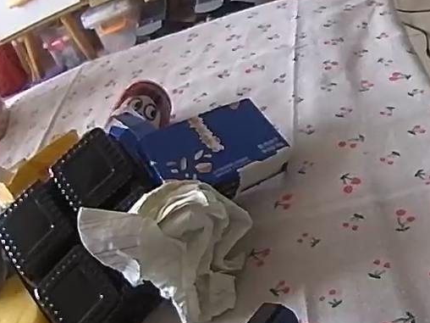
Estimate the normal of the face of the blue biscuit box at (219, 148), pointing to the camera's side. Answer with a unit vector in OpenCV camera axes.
(0.02, -0.69, -0.73)

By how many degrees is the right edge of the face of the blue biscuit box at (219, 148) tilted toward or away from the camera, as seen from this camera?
Away by 3°

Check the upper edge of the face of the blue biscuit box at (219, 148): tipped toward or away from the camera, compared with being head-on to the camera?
Away

